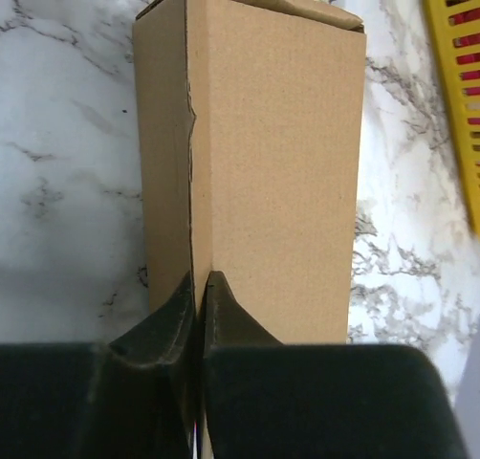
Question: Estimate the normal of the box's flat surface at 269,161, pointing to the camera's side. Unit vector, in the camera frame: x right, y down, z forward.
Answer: (0.57, 0.17, -0.80)

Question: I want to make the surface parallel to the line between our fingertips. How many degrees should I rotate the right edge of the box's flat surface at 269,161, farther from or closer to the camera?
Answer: turn it 32° closer to the camera

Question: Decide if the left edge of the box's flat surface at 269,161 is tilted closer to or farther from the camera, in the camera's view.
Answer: closer

